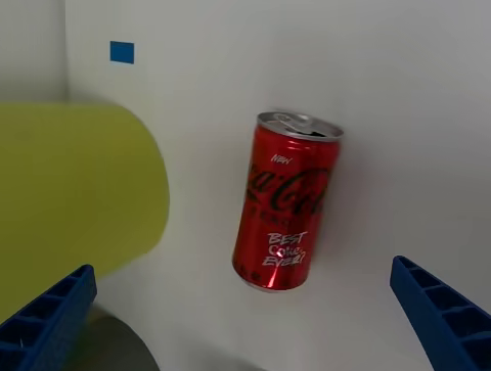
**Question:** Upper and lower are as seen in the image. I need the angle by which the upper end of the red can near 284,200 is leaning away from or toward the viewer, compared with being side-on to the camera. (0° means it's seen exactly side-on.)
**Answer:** 24 degrees toward

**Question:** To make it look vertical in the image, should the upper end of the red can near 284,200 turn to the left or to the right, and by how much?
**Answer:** turn it 11 degrees left

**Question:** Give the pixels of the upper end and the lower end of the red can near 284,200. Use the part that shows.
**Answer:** 301,114 and 266,289

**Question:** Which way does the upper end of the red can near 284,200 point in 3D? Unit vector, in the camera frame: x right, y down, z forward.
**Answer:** (0.15, -0.92, -0.37)

